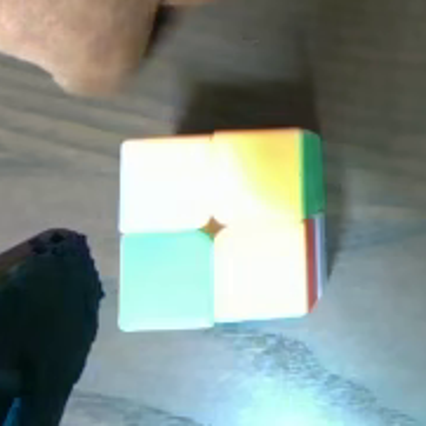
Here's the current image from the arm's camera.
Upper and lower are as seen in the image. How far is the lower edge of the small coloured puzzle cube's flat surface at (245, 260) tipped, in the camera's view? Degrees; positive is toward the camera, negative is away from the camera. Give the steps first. Normal (right, down, forward): (-0.23, 0.02, -0.97)
Result: -4
